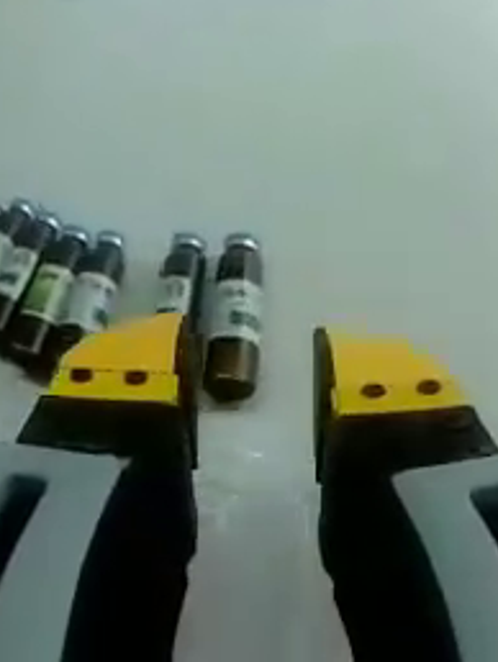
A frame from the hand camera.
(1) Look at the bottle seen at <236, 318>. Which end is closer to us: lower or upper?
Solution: The lower end
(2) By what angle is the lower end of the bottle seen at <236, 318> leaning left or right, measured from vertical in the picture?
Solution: Left by 6°
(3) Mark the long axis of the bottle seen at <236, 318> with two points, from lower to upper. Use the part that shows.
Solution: <228, 402> and <244, 234>
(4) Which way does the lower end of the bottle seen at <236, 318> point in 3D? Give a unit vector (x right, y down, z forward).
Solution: [-0.07, 0.87, -0.49]
